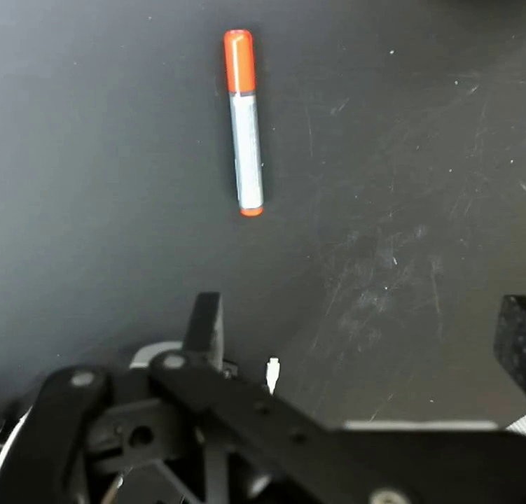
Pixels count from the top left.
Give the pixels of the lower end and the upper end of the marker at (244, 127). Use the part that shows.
(250, 216) and (238, 29)
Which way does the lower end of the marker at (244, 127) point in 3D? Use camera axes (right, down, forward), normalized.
x=0.04, y=0.85, z=0.52
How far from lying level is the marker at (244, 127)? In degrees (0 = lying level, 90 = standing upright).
0 deg.
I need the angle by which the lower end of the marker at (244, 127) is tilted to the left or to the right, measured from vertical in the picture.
4 deg to the right.
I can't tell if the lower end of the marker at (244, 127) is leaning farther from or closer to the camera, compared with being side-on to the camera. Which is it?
Farther from the camera.
